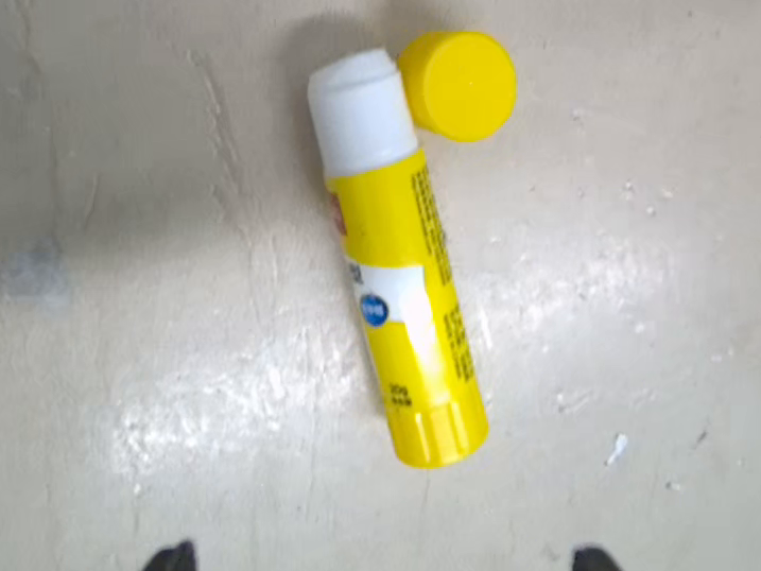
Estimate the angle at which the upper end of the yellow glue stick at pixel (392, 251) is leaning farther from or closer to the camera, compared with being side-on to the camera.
19° closer.
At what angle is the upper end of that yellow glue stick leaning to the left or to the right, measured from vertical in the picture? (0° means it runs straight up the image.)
15° left.
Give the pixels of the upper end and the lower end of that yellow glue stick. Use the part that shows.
(339, 59) and (450, 463)
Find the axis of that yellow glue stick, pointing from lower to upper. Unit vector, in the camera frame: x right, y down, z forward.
x=-0.28, y=-0.90, z=-0.33
